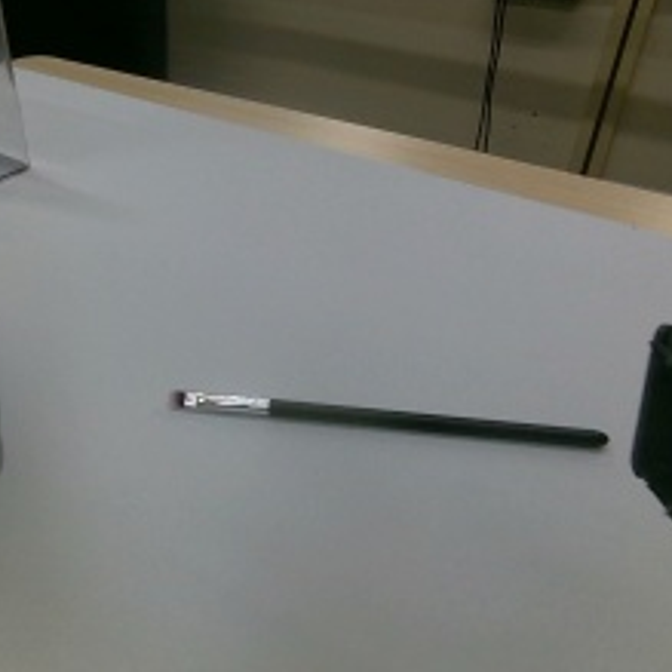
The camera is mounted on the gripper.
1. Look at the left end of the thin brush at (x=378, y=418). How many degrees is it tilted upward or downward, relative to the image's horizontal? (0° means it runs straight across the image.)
5° up
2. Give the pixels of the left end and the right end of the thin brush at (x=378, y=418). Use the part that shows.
(x=172, y=398) and (x=609, y=440)
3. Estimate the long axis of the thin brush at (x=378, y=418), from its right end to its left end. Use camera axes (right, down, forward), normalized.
[-1.00, -0.08, -0.01]
